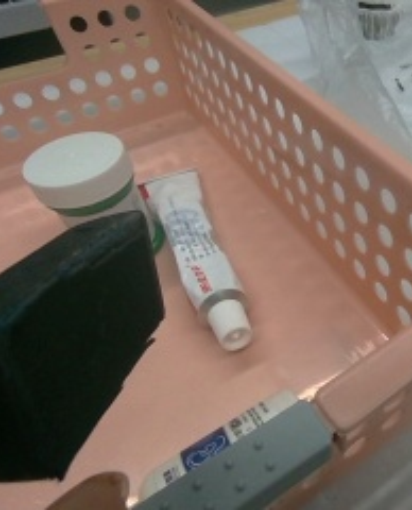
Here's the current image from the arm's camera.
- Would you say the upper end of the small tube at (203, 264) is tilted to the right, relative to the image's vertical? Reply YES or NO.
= NO
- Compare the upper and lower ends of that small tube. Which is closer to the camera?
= lower
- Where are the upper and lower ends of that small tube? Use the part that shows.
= (165, 177) and (240, 348)
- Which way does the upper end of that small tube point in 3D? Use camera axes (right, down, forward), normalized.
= (-0.26, -0.61, 0.75)
